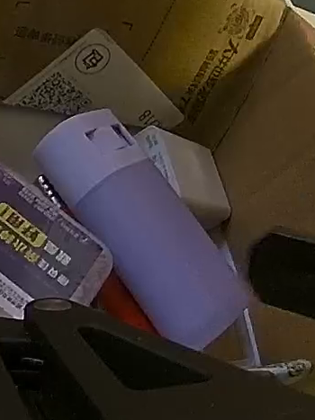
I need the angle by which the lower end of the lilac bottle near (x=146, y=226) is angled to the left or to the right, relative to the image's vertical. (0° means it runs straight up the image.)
To the right by 35 degrees

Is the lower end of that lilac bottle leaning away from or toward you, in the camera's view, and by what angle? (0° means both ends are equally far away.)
Toward me by 4 degrees

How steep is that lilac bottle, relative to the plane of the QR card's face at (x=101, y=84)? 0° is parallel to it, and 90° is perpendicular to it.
57 degrees

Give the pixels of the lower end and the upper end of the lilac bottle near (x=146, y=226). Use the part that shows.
(x=221, y=337) and (x=65, y=118)

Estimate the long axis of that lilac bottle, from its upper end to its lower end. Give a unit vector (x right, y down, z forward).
(0.61, 0.79, -0.07)

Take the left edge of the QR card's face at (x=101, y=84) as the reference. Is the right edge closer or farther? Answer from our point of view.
Farther

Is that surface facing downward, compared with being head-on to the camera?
Yes

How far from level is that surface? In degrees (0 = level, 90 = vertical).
81 degrees

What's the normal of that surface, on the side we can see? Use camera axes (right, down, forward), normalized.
(0.32, 0.77, -0.55)

